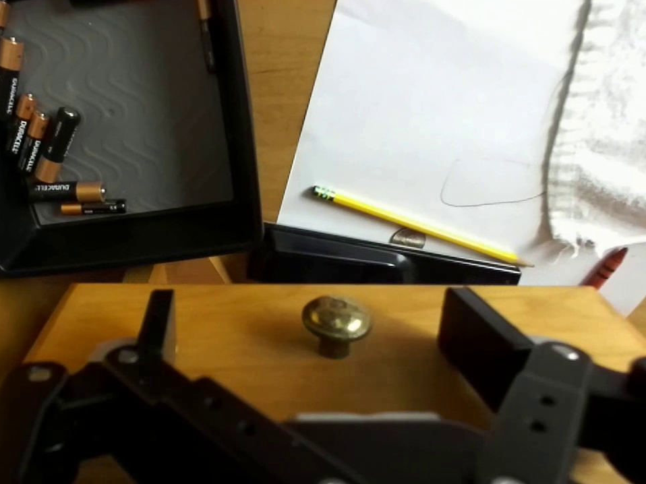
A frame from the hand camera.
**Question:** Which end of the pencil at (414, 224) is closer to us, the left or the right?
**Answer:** The left end

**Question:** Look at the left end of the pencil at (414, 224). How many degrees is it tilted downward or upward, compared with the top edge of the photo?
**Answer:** Upward by 19 deg

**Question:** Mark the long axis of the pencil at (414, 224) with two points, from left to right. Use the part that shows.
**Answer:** (312, 189) and (533, 265)

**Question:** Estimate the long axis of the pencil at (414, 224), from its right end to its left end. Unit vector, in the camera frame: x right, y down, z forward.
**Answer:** x=-0.90, y=-0.31, z=-0.31

